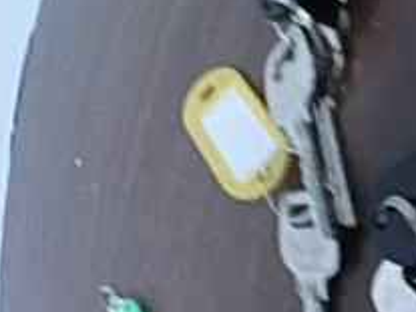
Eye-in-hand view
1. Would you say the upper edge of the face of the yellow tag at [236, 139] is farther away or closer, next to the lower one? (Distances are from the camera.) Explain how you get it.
Normal (right, down, forward): x=-0.71, y=-0.28, z=-0.65
Result: farther away
